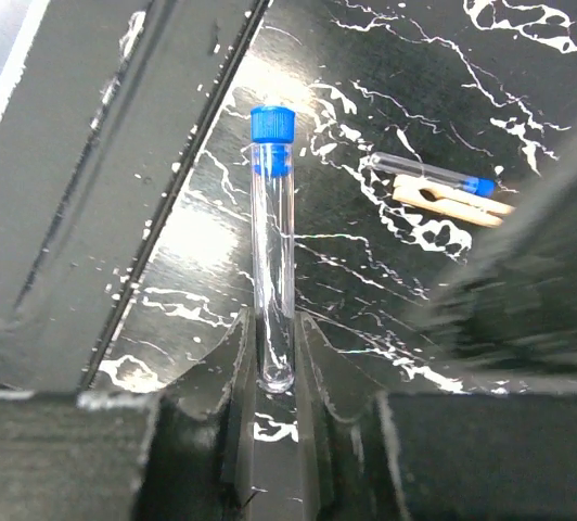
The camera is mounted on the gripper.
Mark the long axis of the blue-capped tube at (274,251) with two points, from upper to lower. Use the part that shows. (272,106) and (276,392)
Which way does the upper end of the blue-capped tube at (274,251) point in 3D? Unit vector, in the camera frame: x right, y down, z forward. x=-0.01, y=-0.99, z=-0.12
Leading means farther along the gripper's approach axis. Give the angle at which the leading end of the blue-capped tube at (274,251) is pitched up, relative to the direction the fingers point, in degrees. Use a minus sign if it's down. 48
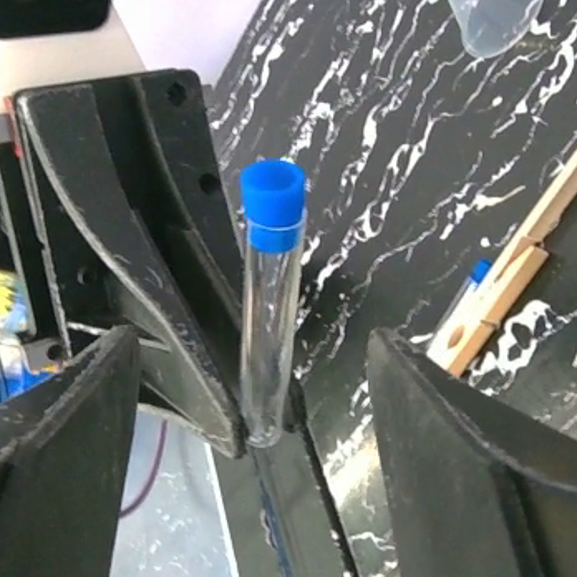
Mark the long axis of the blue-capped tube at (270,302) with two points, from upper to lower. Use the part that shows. (277,161) and (263,447)
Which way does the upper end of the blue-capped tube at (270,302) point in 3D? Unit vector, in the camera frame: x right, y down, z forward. x=0.05, y=-0.74, z=-0.67
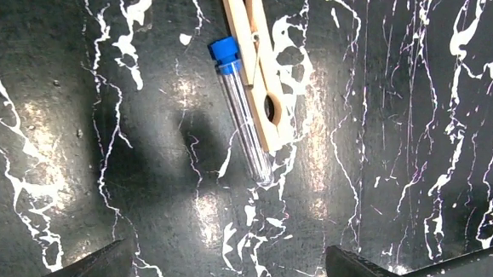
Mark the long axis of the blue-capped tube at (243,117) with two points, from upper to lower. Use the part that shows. (218,40) and (265,187)
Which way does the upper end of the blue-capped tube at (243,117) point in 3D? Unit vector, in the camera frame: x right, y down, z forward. x=-0.30, y=-0.90, z=-0.32
